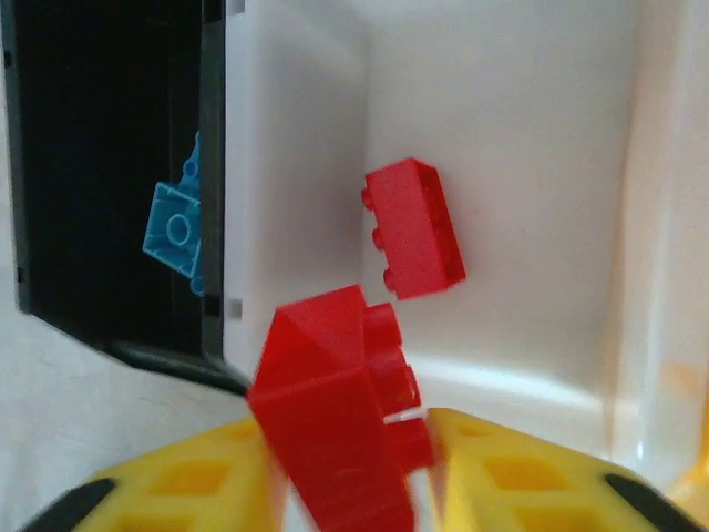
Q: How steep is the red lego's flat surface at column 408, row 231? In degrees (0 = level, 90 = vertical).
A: 1 deg
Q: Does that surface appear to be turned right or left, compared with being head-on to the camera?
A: Left
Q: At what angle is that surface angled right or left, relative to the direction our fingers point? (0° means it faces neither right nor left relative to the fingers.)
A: Left by 26 deg
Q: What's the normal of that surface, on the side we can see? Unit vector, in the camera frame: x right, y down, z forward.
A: [-0.42, 0.09, -0.90]
